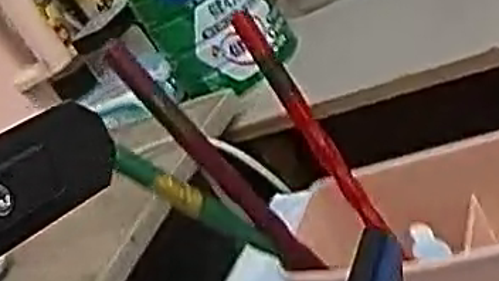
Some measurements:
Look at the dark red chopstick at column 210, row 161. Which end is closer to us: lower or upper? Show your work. Ends: upper column 107, row 43; lower column 317, row 274
Axis, lower to upper (right, down, forward): [-0.66, -0.73, -0.19]
Result: Upper
